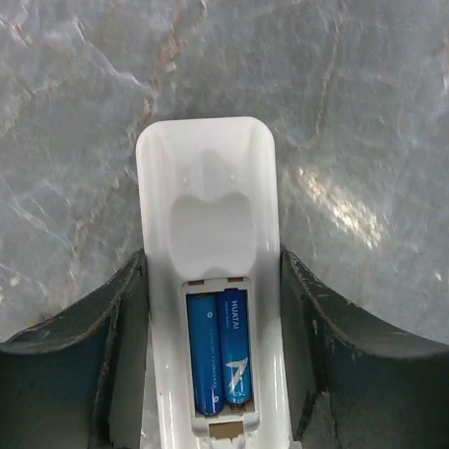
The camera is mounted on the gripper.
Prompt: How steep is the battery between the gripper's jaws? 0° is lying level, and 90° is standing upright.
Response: 5°.

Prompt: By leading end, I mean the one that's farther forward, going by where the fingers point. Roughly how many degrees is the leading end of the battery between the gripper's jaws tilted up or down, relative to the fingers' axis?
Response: 41° up.

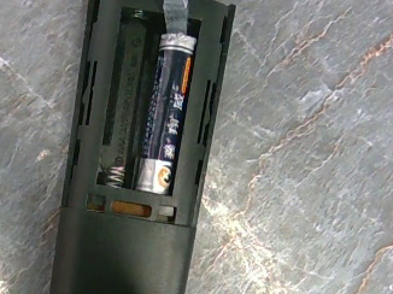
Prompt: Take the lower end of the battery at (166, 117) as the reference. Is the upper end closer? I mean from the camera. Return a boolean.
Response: False

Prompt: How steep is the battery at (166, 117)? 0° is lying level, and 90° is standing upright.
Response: 1°.

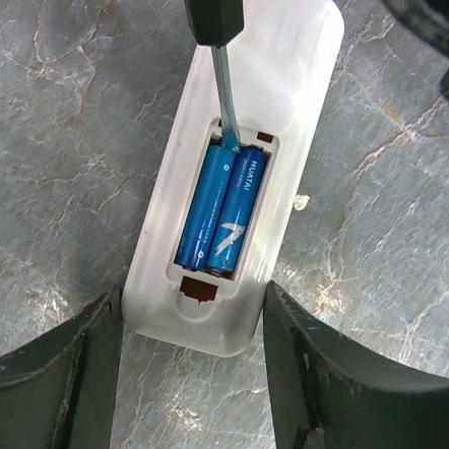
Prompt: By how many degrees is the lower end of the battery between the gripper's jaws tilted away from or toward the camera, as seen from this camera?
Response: 3° toward the camera.

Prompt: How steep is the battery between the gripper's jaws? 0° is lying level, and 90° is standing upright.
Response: 0°.

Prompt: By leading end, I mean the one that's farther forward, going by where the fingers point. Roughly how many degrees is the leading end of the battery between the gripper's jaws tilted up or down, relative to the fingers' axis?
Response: 43° up.

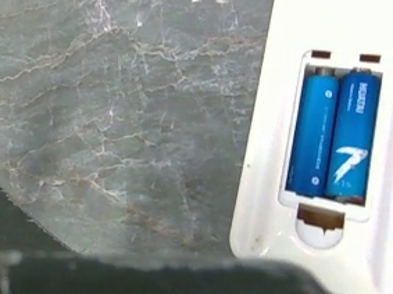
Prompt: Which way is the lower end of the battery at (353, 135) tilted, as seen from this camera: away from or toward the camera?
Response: Toward the camera.

